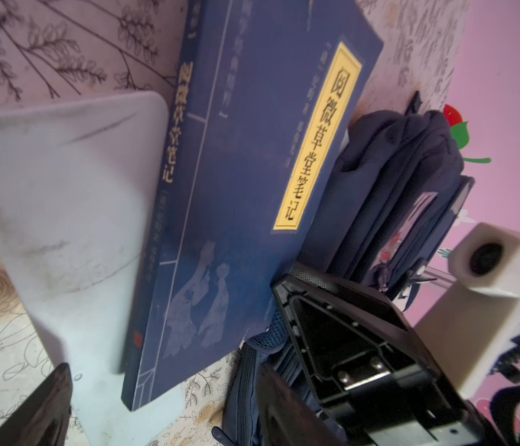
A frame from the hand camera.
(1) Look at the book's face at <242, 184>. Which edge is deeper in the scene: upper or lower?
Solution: Lower
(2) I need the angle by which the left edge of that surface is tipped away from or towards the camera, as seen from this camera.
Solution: Towards by 55°
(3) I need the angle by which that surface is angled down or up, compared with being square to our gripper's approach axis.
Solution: Up by 1°
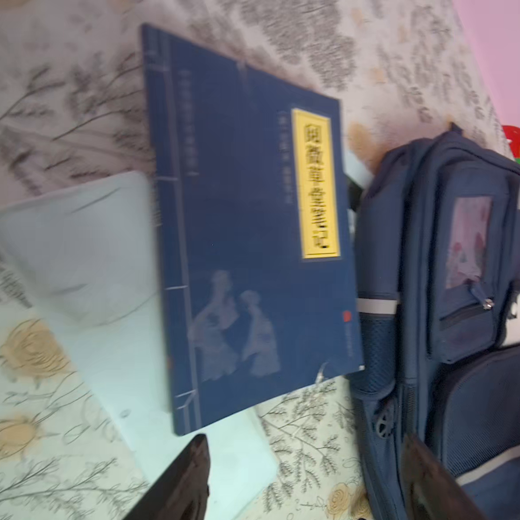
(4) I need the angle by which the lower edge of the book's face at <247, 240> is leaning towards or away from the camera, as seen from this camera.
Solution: Towards by 7°
